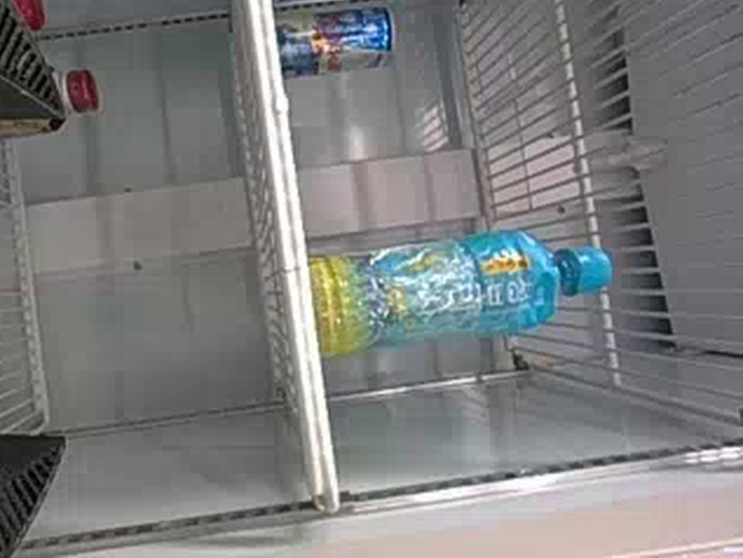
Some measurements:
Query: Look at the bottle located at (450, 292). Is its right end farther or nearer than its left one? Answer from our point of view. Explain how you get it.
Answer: Ends: right (611, 267); left (314, 312)
Axis, left to right (right, down, forward): [0.95, -0.14, 0.27]
Result: Farther
